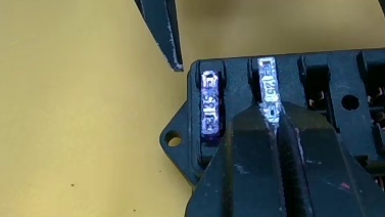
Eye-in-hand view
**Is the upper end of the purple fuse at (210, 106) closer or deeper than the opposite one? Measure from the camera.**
Deeper.

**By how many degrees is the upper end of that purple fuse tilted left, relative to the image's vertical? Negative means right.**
2

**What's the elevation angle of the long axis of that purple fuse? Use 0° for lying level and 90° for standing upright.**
2 deg.

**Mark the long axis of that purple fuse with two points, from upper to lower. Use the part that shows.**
(209, 71) and (211, 141)

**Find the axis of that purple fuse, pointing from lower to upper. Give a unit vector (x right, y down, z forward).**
x=-0.01, y=-0.91, z=0.42

